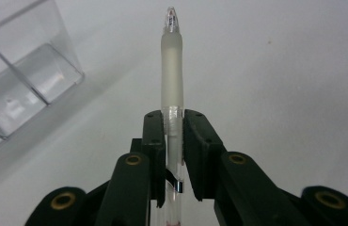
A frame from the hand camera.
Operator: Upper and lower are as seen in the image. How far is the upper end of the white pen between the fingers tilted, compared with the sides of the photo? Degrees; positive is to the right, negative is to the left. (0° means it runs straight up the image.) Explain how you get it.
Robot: Ends: upper (x=171, y=7); lower (x=175, y=225)
Result: -1
